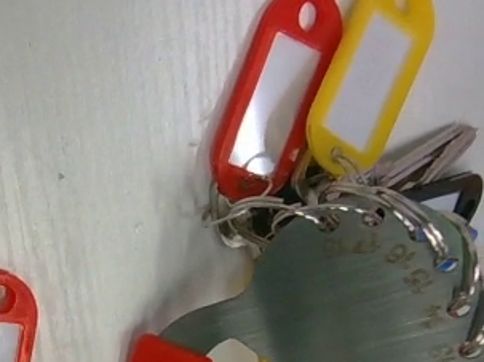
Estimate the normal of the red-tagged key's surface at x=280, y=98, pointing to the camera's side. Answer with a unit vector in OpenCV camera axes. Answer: (0.58, 0.14, -0.80)
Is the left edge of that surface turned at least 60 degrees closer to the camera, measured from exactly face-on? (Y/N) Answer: N
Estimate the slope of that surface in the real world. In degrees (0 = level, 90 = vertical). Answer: 0 degrees
